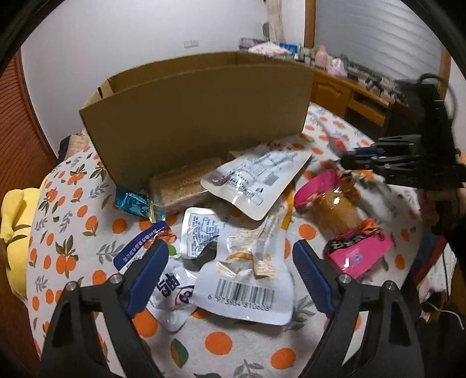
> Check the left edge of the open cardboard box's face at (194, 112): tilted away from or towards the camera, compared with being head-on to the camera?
Towards the camera.
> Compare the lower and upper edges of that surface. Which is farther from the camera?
The lower edge.
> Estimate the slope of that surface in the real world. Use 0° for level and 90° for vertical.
88°.
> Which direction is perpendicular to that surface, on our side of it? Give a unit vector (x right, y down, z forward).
[0.50, 0.68, -0.54]
